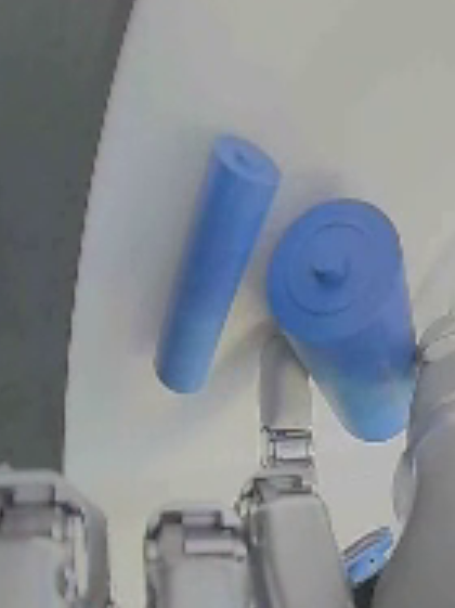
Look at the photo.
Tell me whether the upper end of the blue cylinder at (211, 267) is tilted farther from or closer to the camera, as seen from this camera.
closer to the camera

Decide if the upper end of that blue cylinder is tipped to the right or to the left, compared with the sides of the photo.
to the right

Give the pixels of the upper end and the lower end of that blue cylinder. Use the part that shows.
(256, 146) and (173, 390)

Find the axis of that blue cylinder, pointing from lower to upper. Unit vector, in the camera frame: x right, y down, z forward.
(0.34, -0.73, -0.59)

